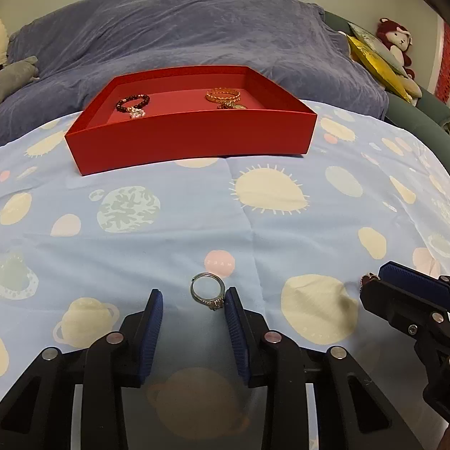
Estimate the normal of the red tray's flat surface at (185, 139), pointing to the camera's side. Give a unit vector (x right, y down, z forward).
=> (0.19, 0.78, -0.60)
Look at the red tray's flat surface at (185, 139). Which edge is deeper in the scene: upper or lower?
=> the lower edge
